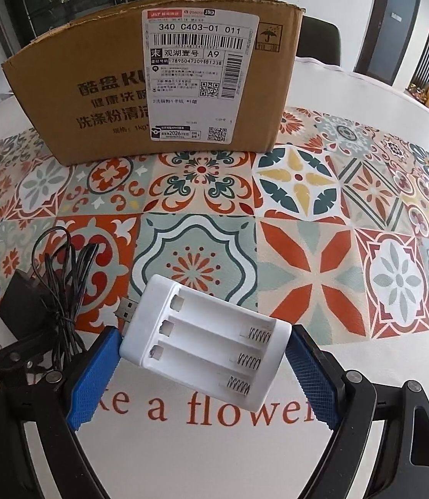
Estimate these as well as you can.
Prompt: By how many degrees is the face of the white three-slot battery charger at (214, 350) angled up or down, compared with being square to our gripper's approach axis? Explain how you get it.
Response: Normal (right, down, forward): x=-0.04, y=-0.38, z=-0.92
Fingers: x=-0.05, y=-0.19, z=0.98
Result: up by 34 deg

